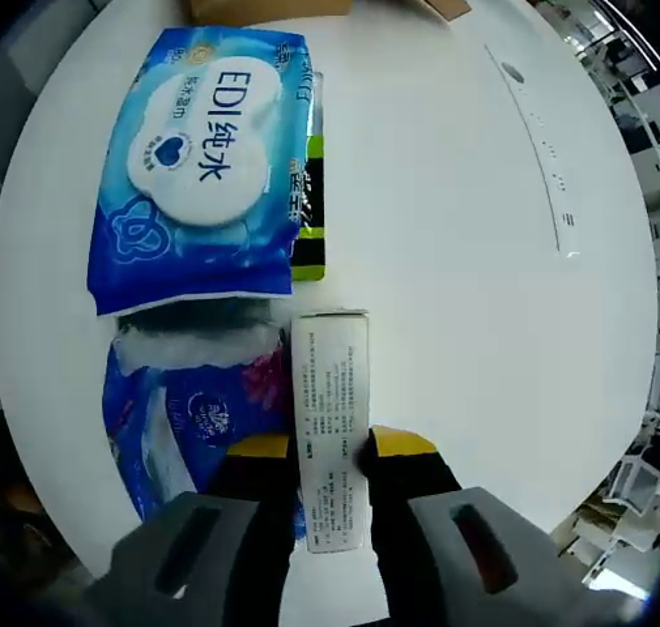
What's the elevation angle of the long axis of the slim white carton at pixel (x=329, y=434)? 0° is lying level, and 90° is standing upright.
10°

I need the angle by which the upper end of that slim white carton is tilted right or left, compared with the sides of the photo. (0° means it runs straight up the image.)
3° left

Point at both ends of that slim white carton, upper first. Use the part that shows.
(x=324, y=311) and (x=335, y=553)

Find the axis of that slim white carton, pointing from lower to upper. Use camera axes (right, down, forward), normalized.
x=-0.04, y=-0.99, z=0.14

